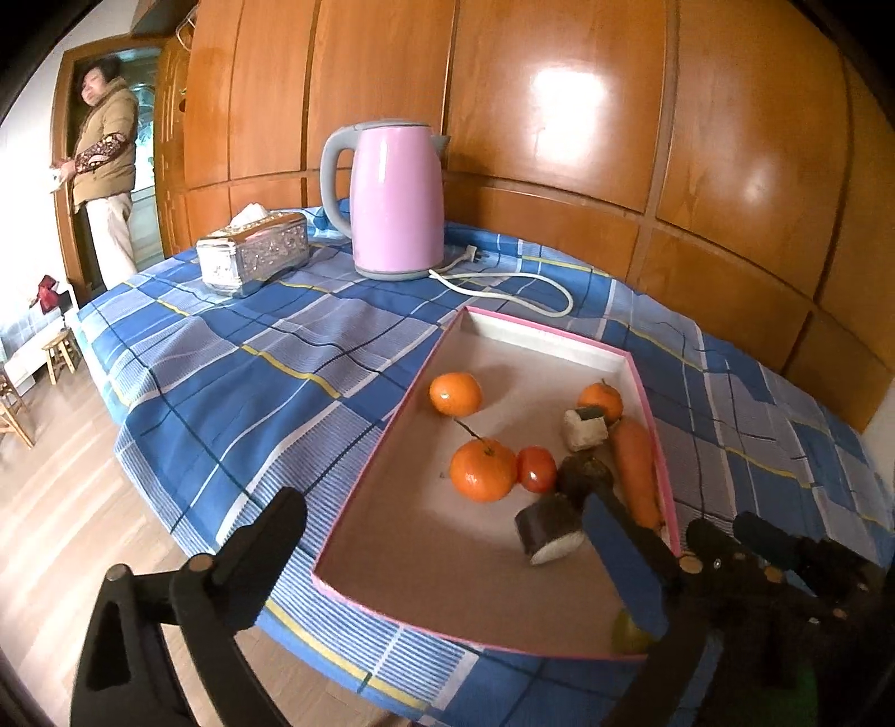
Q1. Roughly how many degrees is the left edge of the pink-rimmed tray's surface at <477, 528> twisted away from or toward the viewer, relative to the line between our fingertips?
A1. 6° toward the viewer.

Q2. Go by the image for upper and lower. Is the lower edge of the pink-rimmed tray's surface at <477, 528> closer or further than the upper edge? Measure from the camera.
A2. Closer.

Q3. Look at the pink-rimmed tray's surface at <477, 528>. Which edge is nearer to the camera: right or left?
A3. The left edge.

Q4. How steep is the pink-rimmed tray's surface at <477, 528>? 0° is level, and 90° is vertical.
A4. 3°.

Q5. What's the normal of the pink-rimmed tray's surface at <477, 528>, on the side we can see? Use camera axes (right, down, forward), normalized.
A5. x=0.12, y=-0.82, z=-0.56

